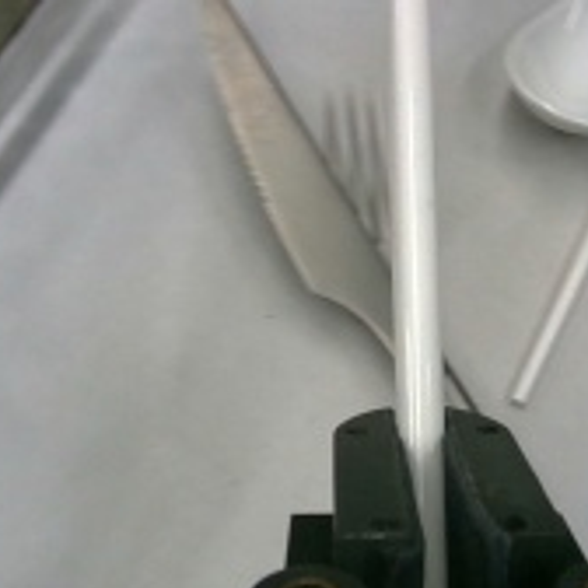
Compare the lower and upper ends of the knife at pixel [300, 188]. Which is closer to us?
Lower.
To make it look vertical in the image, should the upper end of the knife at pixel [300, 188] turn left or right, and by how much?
Turn it 29° right.
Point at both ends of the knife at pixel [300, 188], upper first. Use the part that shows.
[198, 5] and [389, 348]
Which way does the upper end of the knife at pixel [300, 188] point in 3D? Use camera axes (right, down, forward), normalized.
x=-0.46, y=-0.84, z=0.28
